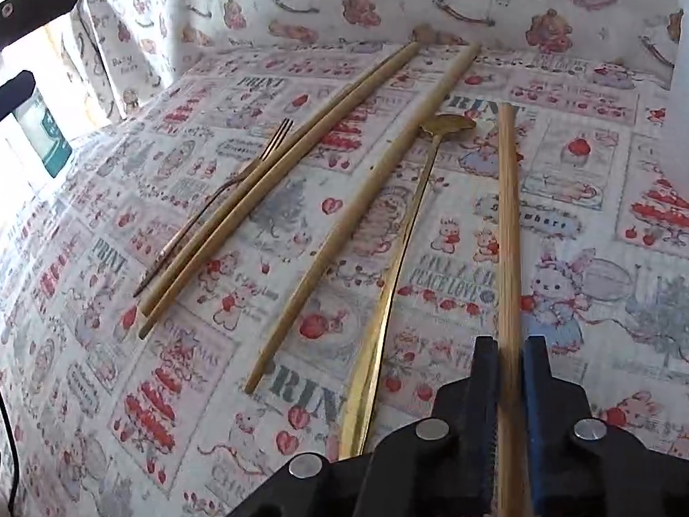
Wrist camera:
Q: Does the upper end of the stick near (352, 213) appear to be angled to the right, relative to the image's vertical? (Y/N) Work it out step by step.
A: Ends: upper (478, 45); lower (248, 394)
Result: Y
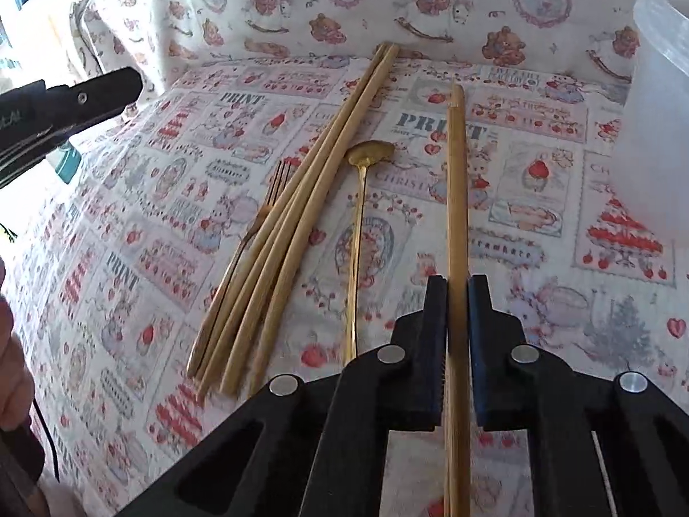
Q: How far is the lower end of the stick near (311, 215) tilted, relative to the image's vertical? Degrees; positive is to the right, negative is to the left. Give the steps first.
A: Ends: lower (251, 393); upper (395, 44)
Result: -23
